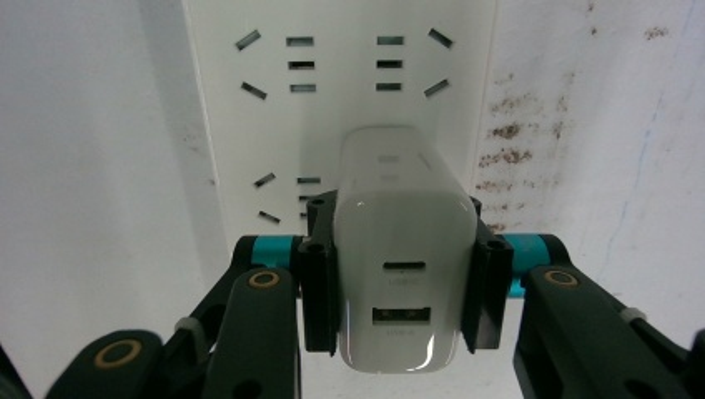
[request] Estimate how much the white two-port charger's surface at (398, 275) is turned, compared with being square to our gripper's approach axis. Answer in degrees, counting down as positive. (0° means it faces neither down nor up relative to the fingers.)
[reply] 3
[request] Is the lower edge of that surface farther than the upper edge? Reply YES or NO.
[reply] YES
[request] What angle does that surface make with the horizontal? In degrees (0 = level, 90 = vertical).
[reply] 5°.
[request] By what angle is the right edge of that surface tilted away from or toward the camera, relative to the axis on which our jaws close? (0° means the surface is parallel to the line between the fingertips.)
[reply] 2° away from the camera.
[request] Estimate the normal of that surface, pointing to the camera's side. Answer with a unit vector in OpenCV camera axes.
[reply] (0.04, 0.35, -0.93)
